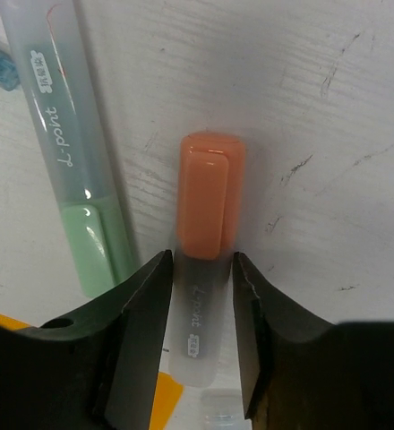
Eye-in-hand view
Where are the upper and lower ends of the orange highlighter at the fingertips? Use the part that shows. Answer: (213, 133) and (192, 386)
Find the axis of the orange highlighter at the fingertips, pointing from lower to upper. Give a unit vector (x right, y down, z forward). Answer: (0.06, -0.89, -0.46)
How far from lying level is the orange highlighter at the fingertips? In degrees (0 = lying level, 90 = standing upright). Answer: 4°
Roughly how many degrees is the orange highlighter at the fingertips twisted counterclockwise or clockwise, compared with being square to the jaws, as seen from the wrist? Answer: 5° clockwise
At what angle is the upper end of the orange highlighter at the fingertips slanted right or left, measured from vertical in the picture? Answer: 5° right
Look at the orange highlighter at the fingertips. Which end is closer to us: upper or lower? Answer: upper
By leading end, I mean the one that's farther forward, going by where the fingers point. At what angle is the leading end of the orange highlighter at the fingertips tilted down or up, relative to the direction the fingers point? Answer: 67° up
